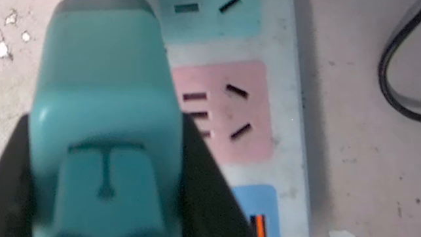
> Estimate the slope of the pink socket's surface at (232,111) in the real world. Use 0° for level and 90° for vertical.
4 degrees
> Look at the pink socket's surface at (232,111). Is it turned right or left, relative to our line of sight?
Right
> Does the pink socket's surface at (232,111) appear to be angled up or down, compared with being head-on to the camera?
Down
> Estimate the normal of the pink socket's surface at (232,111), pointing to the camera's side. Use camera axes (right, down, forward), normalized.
x=0.23, y=0.52, z=-0.82
